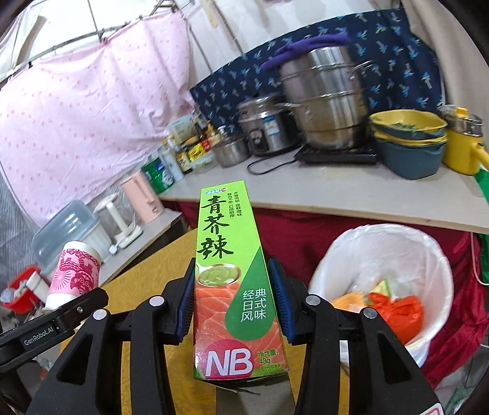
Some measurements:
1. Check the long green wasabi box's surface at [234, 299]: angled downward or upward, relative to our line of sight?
upward
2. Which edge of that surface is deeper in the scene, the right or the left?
the left edge
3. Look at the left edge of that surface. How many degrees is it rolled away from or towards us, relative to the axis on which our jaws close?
away from us by 10 degrees
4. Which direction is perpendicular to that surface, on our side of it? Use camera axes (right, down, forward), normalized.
[-0.14, -0.76, -0.63]
